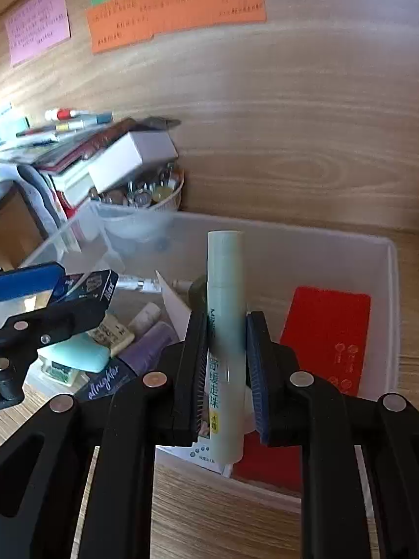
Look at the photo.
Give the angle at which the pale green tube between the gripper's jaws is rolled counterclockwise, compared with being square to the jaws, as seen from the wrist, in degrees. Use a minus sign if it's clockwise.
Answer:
-1
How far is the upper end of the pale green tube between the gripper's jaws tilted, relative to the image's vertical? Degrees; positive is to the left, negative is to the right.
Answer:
-1
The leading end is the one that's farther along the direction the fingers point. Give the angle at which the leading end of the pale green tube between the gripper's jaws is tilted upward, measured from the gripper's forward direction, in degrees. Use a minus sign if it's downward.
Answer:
68
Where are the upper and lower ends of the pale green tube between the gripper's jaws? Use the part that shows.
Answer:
<228, 231> and <225, 464>
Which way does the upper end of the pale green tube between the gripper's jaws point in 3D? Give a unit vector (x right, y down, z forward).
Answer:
x=0.02, y=-1.00, z=0.03
